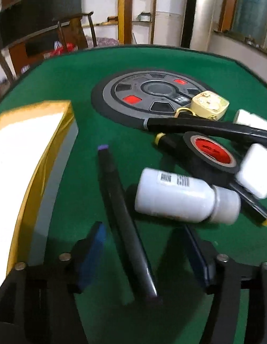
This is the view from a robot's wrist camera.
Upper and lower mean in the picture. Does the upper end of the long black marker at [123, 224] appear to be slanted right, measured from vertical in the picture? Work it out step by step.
Ends: upper [102, 145]; lower [149, 301]
Result: No.

